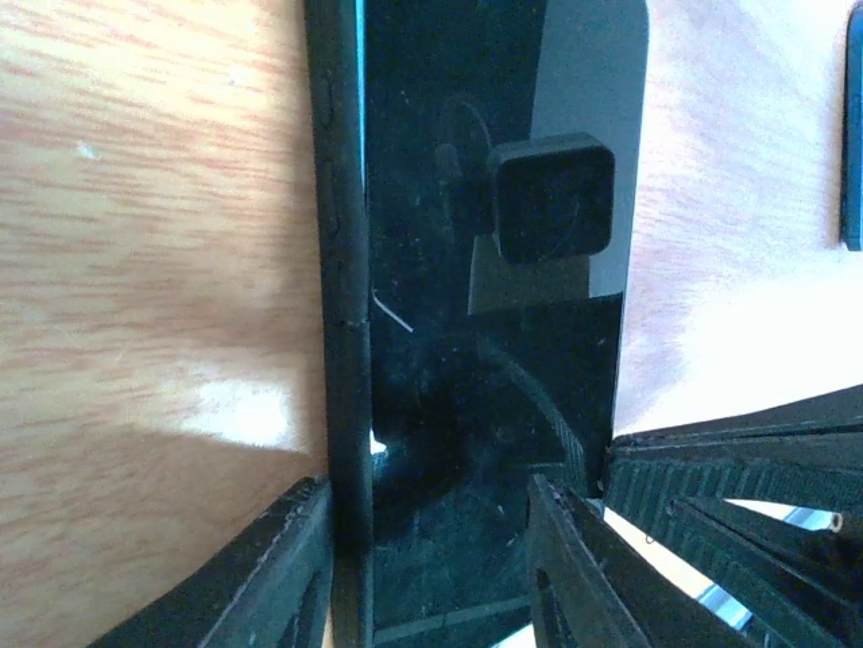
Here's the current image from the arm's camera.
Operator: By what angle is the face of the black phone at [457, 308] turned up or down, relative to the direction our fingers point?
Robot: Up by 15 degrees
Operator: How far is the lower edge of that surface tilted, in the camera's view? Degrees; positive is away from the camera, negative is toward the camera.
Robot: 10
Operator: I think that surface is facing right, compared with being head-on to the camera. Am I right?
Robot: Yes
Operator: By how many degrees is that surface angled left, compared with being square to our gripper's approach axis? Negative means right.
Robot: -39
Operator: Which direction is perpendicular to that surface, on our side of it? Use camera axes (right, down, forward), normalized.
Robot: x=0.61, y=0.16, z=-0.78
